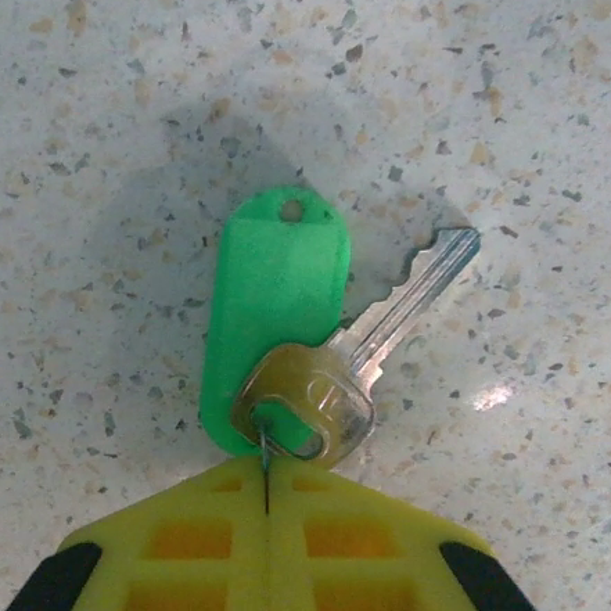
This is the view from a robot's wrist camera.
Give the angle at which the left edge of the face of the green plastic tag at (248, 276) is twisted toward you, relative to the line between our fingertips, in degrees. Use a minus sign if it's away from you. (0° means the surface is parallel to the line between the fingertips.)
-4

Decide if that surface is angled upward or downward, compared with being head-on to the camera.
downward

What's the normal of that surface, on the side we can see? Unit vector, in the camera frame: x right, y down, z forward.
[0.01, 0.24, -0.97]

